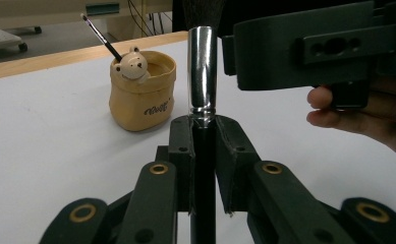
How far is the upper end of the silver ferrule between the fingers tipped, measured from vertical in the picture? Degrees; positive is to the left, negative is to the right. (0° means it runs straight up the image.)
1
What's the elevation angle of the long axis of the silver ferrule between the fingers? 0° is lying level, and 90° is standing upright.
50 degrees
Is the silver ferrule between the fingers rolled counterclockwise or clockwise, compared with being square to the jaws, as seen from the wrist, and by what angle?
1 degree counterclockwise
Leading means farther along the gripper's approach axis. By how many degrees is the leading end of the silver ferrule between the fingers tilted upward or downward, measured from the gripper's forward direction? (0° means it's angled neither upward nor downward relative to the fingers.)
74 degrees upward
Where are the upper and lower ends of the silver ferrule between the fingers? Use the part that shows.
(201,26) and (203,127)
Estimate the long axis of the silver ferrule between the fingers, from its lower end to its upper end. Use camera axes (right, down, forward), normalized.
(-0.01, -1.00, -0.04)
